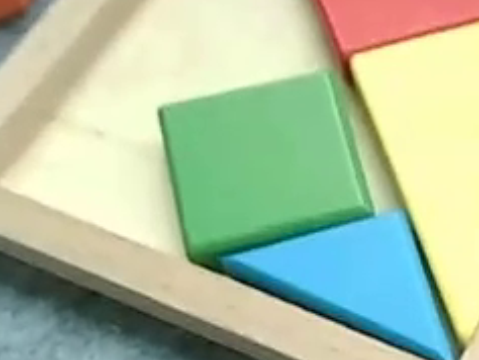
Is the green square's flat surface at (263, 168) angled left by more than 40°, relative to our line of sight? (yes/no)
no
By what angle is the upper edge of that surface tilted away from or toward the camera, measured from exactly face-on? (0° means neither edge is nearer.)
37° away
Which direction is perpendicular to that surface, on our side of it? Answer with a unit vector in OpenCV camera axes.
[-0.26, -0.58, -0.78]
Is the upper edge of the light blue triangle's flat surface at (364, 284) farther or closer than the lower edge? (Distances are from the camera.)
farther
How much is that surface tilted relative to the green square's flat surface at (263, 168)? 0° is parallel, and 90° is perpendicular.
1°
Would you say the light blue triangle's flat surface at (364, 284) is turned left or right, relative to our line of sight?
left
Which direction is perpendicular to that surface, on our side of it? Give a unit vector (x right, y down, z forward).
[-0.24, -0.58, -0.78]
